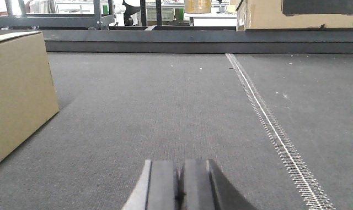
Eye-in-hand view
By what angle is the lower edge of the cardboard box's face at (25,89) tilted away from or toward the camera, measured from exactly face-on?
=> toward the camera by 4 deg
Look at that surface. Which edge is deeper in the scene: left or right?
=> the right edge
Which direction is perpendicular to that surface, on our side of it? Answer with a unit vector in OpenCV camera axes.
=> x=1.00, y=-0.02, z=-0.08
